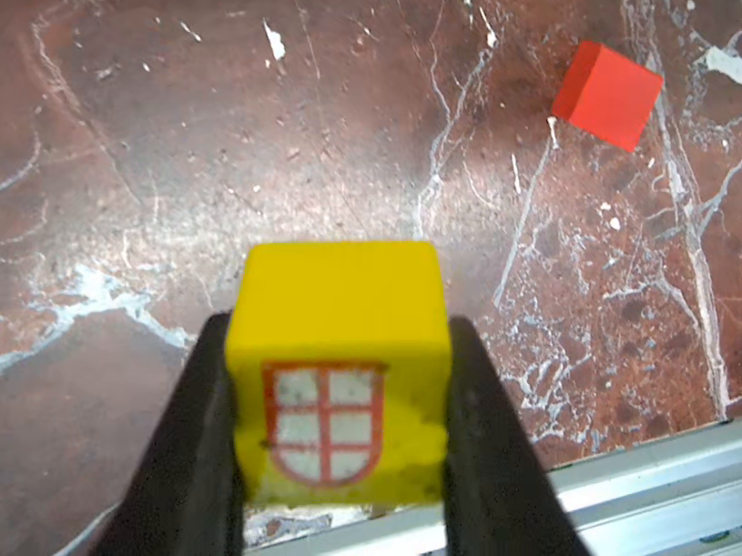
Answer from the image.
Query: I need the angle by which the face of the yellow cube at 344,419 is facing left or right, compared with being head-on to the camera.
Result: 2 deg right
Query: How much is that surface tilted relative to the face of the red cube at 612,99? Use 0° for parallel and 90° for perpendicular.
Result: 16 deg
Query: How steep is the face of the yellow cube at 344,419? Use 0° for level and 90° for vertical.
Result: 16 deg
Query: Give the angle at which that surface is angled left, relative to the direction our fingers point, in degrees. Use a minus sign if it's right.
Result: -2
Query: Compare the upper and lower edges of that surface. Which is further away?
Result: lower
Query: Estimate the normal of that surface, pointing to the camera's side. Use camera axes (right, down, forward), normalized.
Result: (0.06, 0.66, -0.75)
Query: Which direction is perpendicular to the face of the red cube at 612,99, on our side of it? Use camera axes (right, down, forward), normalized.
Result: (0.21, 0.45, -0.87)
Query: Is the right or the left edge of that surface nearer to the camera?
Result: left
